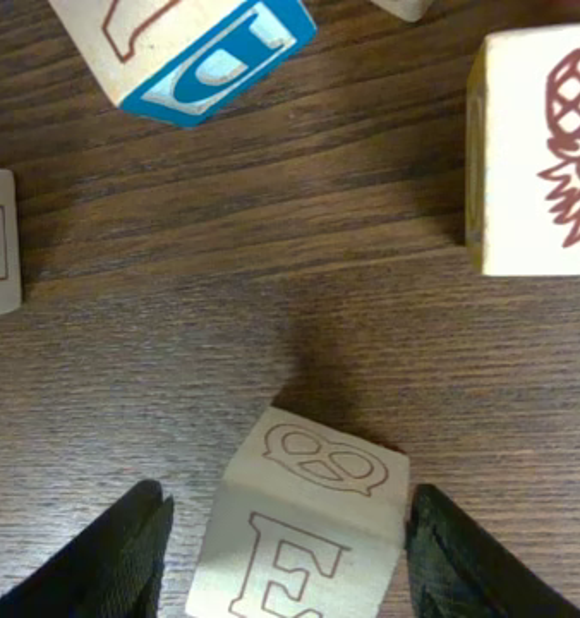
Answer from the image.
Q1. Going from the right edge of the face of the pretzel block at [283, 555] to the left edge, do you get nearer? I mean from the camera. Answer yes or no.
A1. no

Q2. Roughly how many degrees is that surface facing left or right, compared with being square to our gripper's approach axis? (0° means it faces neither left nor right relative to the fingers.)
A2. left by 7 degrees

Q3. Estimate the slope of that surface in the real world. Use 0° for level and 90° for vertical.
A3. 8 degrees

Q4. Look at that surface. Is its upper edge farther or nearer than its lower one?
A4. nearer

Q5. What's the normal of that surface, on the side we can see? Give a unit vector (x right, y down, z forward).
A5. x=-0.12, y=0.10, z=-0.99

